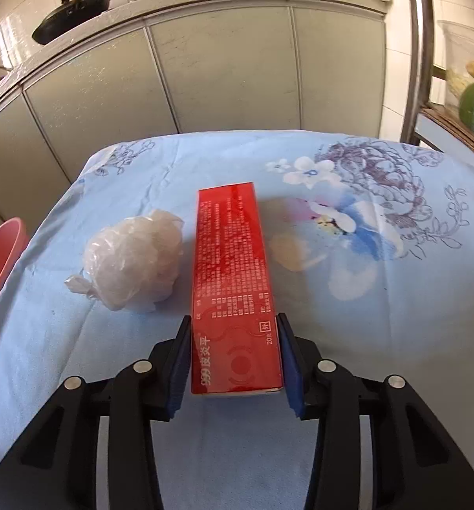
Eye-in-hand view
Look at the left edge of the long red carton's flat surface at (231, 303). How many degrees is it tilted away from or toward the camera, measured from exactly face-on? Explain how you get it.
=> Normal (right, down, forward): [-0.13, -0.57, -0.81]
Result: Away from the camera by 10°
